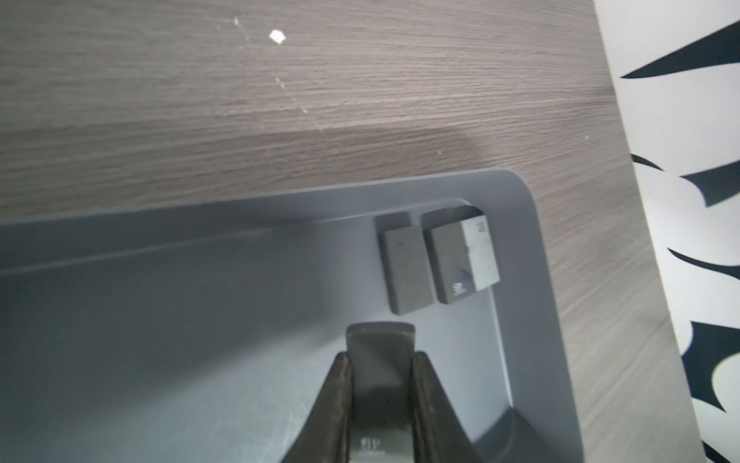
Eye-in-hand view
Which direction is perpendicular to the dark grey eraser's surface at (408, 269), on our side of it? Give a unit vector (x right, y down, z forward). (0.36, -0.03, -0.93)
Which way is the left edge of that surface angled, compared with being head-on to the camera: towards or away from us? towards us
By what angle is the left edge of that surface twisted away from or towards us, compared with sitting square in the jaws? 22° towards us
